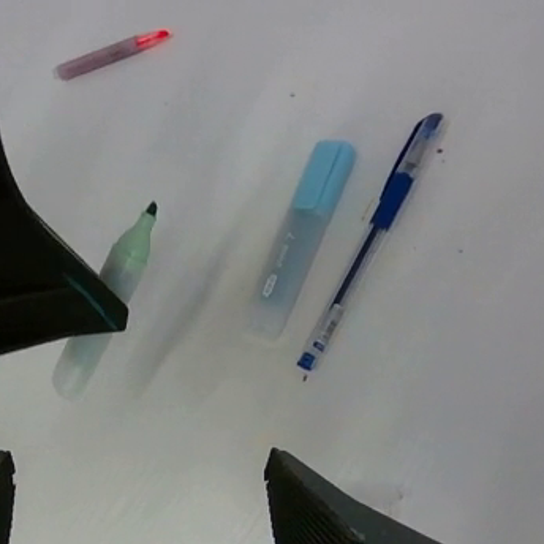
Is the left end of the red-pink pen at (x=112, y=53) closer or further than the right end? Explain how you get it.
Ends: left (x=56, y=74); right (x=170, y=32)
Axis, right to left (right, down, forward): [-0.94, 0.11, 0.32]
Result: further
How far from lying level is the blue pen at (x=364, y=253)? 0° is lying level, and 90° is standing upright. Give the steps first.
Ends: upper (x=435, y=112); lower (x=301, y=377)
Axis, lower to upper (right, down, forward): [0.43, -0.87, 0.22]
Up: [-0.36, -0.41, -0.84]
Result: 1 degree
